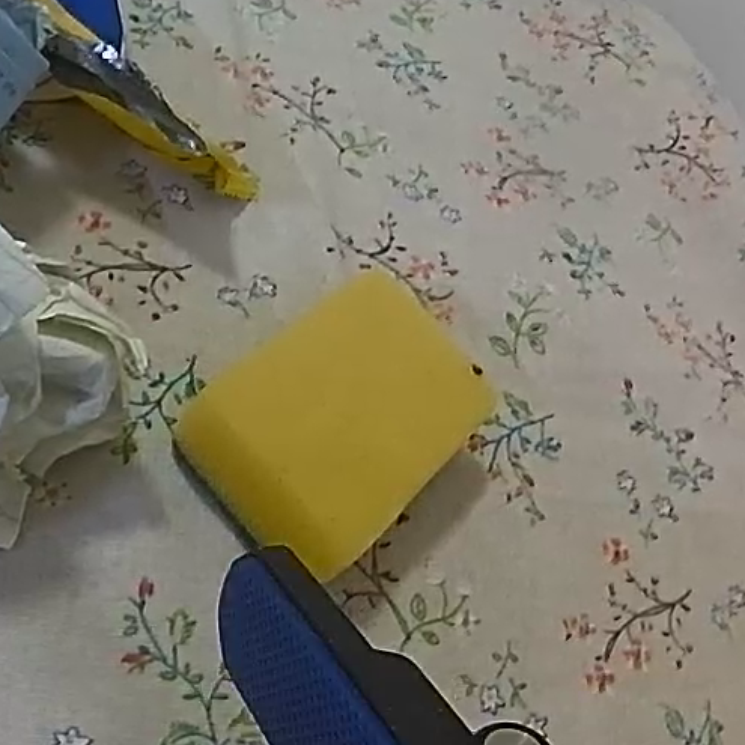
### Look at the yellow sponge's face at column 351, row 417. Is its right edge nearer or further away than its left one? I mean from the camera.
Further away.

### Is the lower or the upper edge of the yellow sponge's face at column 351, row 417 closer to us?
Lower.

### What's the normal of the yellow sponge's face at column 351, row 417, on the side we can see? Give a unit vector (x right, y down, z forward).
[0.39, -0.57, -0.73]

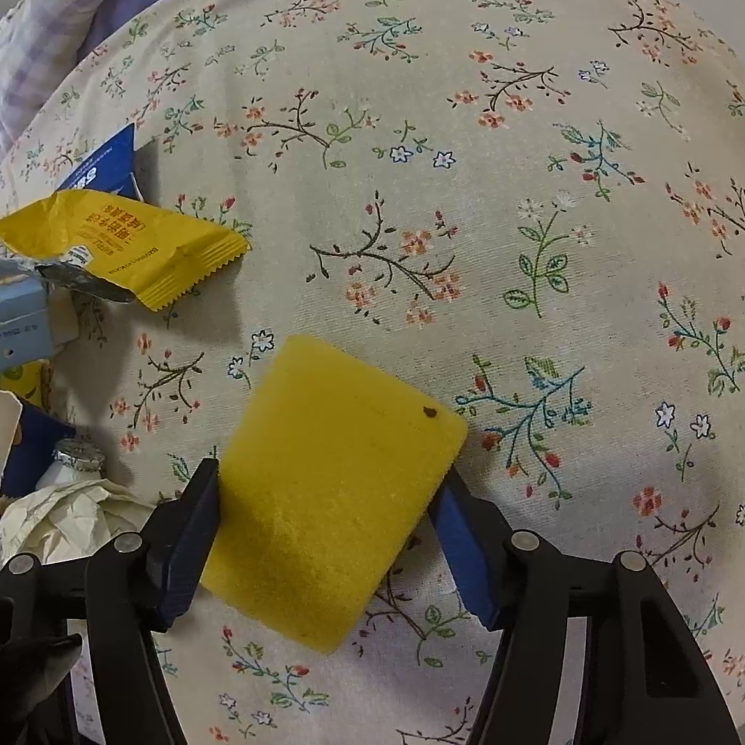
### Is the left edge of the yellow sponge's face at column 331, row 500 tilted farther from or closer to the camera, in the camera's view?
Farther.

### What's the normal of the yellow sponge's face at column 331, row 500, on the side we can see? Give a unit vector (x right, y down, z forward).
[-0.07, -0.13, -0.99]

